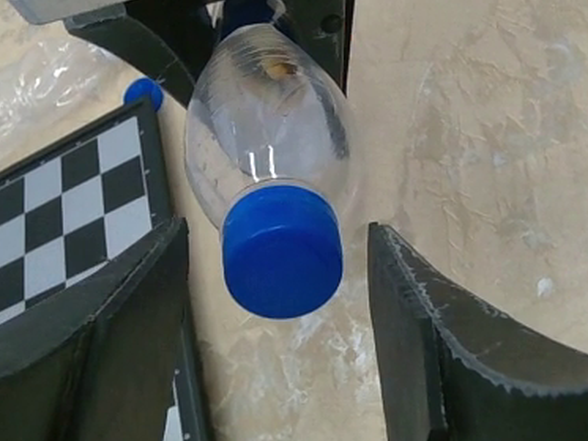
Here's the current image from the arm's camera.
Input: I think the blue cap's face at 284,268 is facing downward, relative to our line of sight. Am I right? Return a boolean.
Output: true
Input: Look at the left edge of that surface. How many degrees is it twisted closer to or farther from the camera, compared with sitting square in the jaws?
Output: 0 degrees
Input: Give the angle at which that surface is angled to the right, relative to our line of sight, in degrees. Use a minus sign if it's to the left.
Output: -1
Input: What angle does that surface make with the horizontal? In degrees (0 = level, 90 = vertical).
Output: 60 degrees
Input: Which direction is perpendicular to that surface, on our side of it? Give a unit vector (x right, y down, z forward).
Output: (-0.01, 0.57, -0.82)
